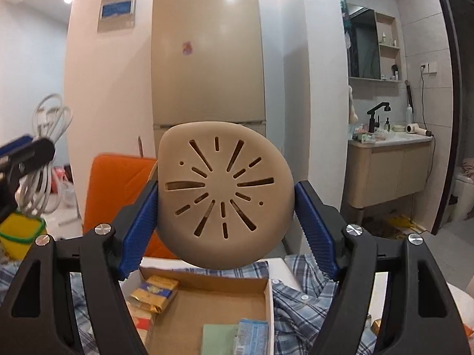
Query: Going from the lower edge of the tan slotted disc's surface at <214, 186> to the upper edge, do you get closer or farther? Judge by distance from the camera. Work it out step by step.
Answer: Normal (right, down, forward): (0.06, -0.24, -0.97)
Result: Farther
